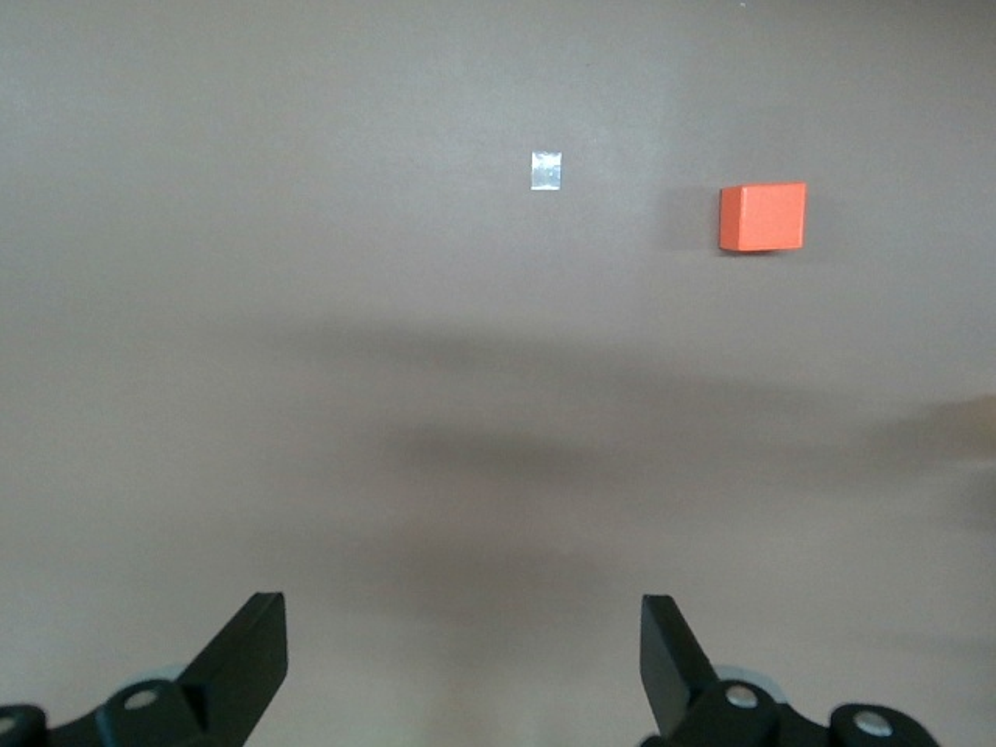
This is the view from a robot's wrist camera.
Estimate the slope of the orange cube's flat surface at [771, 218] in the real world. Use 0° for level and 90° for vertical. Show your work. Normal (right, down, forward): (-0.03, 0.24, -0.97)
Up: (-0.02, 0.25, -0.97)
Result: 1 degree
